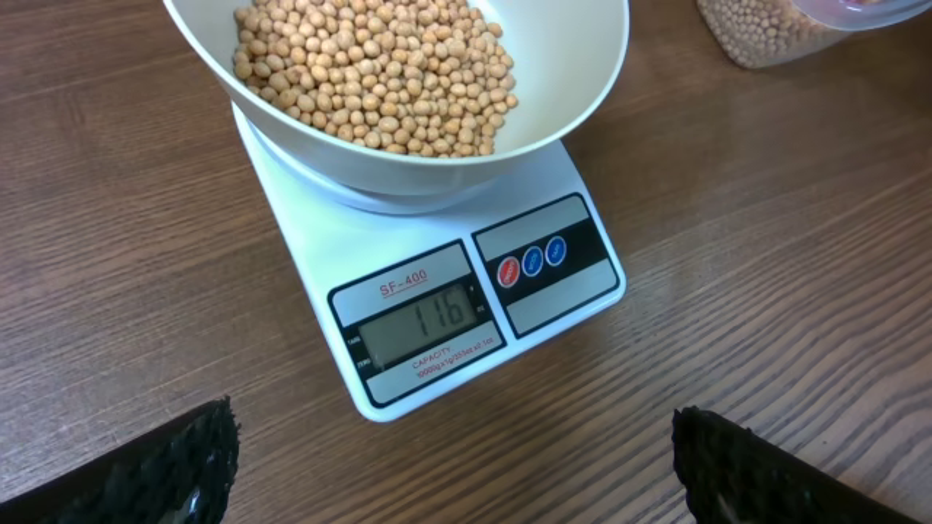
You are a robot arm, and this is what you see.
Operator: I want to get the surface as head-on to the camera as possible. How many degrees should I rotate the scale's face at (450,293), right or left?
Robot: Turn it 15° left
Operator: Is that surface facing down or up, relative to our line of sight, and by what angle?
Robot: 7° up
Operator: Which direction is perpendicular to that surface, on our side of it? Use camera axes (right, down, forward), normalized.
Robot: [0.29, -0.17, -0.94]
